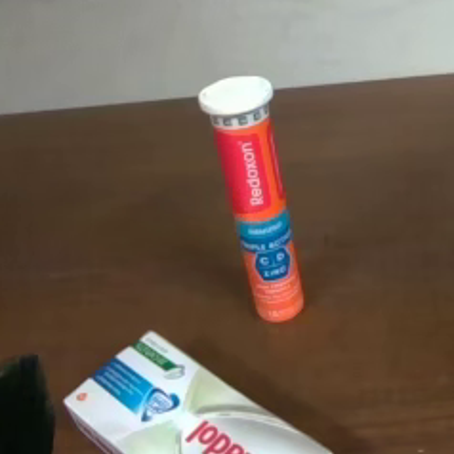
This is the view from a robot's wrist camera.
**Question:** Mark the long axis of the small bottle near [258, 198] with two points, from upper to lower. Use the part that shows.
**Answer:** [233, 77] and [283, 321]

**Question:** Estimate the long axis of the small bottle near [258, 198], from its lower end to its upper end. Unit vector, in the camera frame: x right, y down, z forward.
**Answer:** (-0.19, -0.77, -0.61)

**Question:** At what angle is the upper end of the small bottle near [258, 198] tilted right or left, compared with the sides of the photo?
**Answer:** 12° left.

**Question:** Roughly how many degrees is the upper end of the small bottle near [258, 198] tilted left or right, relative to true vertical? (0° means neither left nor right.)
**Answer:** 1° right.

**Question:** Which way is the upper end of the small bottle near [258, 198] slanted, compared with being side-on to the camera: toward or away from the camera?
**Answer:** Toward.

